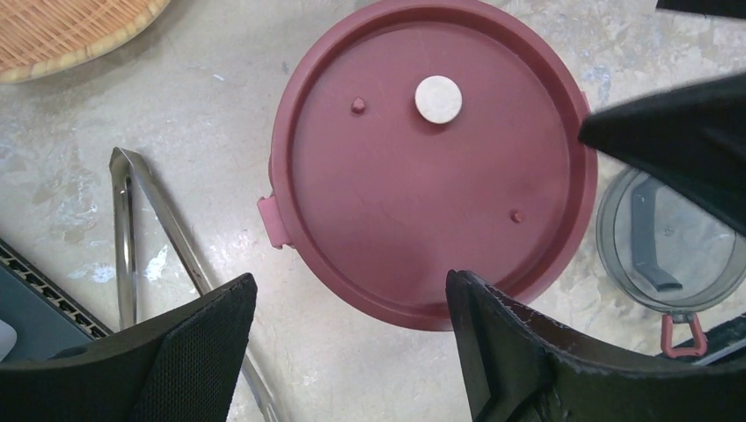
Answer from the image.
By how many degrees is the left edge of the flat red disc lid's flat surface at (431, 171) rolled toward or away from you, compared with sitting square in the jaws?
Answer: 8 deg toward.
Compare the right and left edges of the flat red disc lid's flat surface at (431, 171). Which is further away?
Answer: Right.
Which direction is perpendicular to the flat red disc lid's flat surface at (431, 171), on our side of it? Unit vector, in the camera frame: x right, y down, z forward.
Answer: x=0.14, y=0.02, z=-0.99
